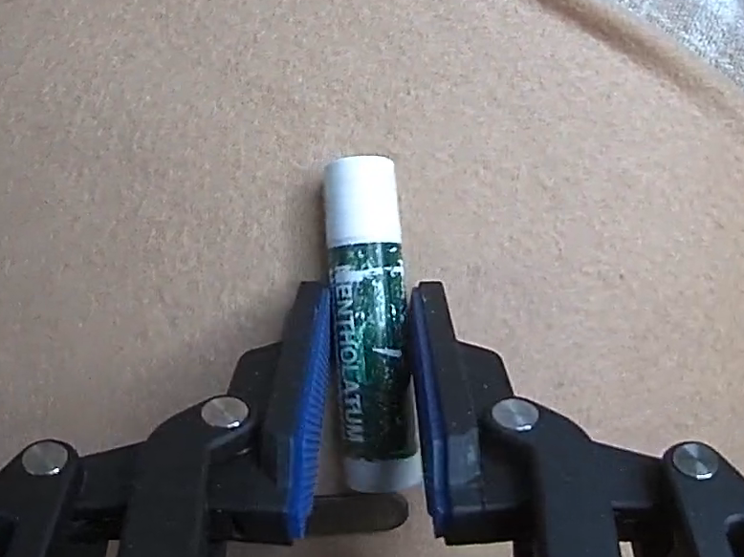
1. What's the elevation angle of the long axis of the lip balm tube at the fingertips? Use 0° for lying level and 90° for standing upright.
1°
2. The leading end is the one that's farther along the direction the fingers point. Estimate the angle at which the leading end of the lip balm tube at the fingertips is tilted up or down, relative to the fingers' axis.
58° up
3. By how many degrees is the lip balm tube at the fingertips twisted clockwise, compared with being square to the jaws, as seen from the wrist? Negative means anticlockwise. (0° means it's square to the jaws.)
-5
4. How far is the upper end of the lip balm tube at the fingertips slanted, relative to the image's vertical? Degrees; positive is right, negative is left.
-4
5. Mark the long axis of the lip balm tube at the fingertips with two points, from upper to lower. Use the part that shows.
(356, 155) and (380, 493)
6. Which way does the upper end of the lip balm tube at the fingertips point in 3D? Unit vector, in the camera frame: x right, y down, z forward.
(-0.07, -0.99, 0.08)
